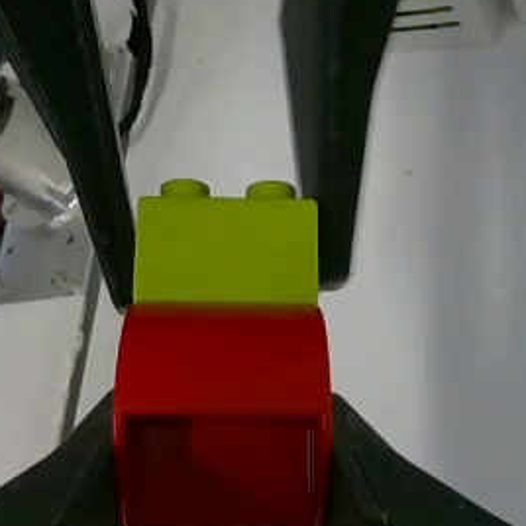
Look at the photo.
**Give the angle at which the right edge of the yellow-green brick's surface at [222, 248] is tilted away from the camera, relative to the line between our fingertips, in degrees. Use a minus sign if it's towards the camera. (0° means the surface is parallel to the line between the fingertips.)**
-1

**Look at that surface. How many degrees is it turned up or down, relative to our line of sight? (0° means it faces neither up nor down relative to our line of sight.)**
Up by 17 deg

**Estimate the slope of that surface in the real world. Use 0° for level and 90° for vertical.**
32 deg

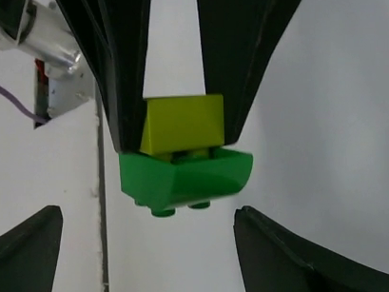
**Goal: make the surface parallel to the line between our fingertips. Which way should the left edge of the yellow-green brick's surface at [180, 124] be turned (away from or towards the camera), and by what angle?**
Turn it away from the camera by 25 deg

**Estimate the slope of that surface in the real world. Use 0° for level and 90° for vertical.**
67 deg

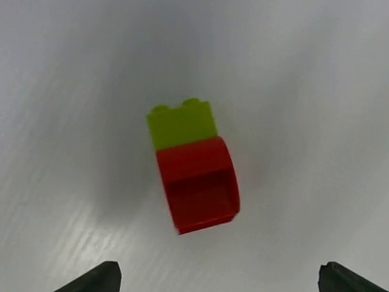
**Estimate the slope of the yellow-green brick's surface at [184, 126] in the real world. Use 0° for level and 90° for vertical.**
34 deg

